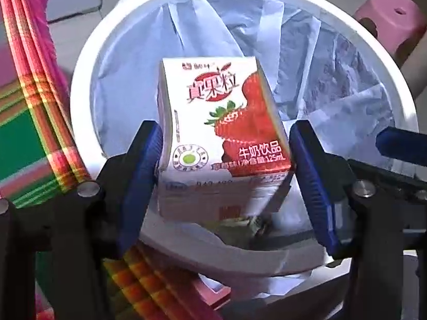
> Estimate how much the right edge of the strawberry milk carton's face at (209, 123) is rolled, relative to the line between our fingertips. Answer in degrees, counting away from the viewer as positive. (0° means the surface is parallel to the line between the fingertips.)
3
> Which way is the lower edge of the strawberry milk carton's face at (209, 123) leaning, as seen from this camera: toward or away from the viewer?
toward
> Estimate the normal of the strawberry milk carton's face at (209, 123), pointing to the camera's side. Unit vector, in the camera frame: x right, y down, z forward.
x=0.04, y=-0.52, z=-0.85
